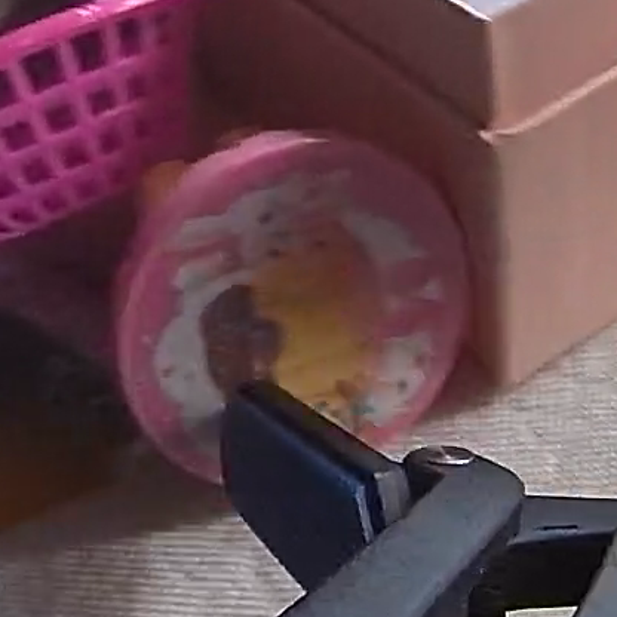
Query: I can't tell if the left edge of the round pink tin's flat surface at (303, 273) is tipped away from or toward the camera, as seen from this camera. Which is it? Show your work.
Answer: Normal (right, down, forward): (0.38, 0.34, -0.86)
Result: toward
